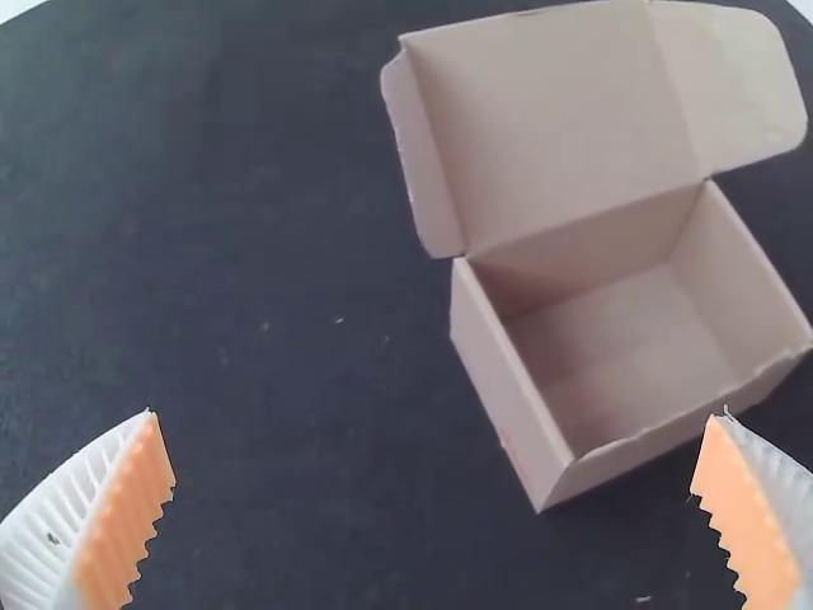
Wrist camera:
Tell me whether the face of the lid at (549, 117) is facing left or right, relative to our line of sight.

Right.

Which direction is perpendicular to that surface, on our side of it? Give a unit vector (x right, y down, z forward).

[0.22, 0.09, -0.97]

